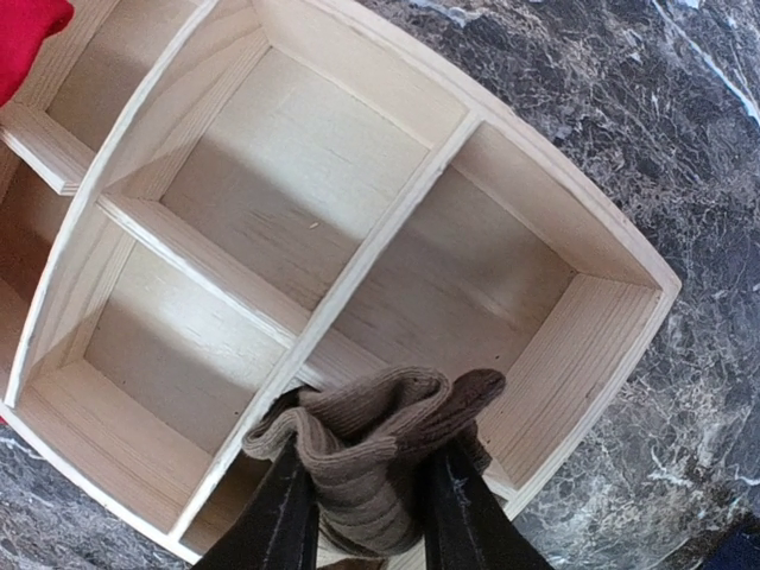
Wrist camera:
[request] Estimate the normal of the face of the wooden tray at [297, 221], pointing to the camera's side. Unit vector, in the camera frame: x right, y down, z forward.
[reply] (0.07, 0.14, -0.99)
